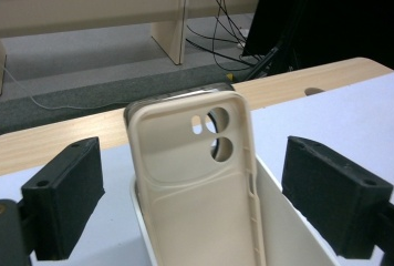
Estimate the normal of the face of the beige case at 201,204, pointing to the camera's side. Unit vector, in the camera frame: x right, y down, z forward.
x=0.35, y=0.12, z=-0.93
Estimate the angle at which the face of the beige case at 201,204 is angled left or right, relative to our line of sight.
right by 23 degrees
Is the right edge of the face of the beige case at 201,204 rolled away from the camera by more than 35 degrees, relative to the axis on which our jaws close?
no
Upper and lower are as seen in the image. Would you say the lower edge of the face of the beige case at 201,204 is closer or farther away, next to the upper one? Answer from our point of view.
farther away
